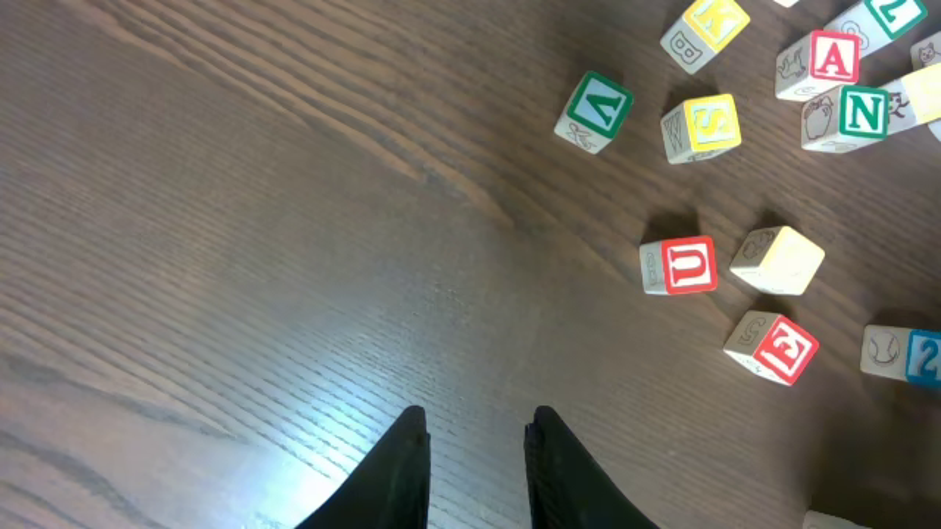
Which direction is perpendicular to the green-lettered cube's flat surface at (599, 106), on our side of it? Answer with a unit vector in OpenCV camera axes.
x=0.03, y=-0.04, z=-1.00

